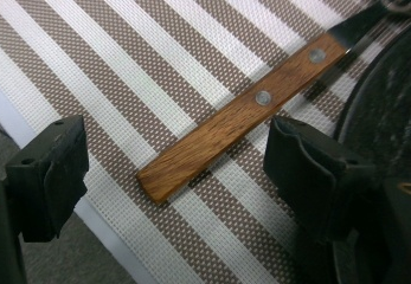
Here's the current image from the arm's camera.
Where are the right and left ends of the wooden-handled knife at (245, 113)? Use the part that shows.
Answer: (384, 4) and (145, 191)
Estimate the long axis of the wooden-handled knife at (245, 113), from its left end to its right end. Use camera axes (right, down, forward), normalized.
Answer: [0.77, -0.61, 0.21]
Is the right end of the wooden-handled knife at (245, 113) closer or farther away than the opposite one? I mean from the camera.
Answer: Farther away.
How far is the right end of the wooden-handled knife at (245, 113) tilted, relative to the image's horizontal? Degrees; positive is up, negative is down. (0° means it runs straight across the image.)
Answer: 38
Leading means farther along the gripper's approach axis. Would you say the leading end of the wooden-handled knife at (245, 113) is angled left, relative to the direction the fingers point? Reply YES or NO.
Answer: NO
